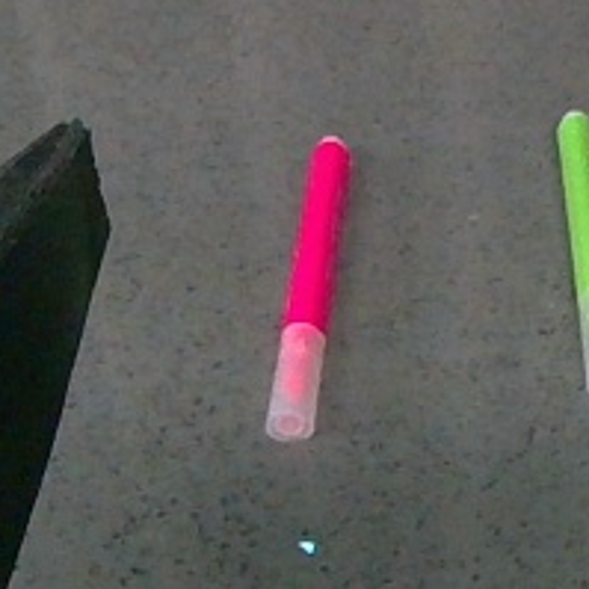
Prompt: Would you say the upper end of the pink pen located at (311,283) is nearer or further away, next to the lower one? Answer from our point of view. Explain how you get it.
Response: Ends: upper (334,137); lower (287,440)
Axis, lower to upper (right, down, forward): x=0.12, y=-0.75, z=0.65
Result: further away

